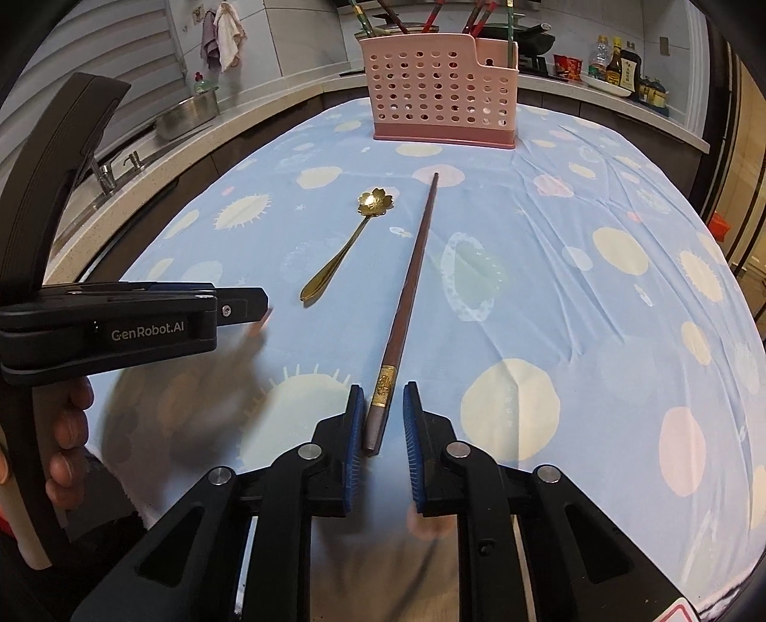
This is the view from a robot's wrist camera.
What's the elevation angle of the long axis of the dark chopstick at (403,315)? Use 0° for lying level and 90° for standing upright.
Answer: 1 degree
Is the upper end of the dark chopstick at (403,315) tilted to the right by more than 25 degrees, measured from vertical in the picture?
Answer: no
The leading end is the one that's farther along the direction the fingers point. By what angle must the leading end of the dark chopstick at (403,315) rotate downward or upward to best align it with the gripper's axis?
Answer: turn it 38 degrees downward
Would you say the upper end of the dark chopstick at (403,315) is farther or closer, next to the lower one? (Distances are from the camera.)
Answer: farther
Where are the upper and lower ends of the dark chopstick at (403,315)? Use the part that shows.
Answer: (436,174) and (367,455)
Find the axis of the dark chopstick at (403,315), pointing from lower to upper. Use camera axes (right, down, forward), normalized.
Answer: (0.23, -0.76, 0.61)
